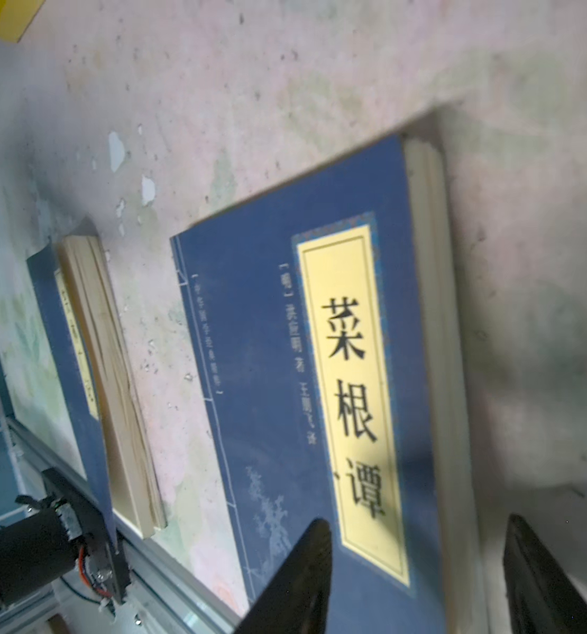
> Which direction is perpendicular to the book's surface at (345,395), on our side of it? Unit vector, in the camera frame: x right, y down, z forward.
[-0.81, 0.14, -0.57]
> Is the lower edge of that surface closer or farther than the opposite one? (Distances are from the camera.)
Farther.
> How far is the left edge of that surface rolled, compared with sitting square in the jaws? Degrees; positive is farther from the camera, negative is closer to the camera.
37
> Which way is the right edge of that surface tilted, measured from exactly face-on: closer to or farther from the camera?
Closer.
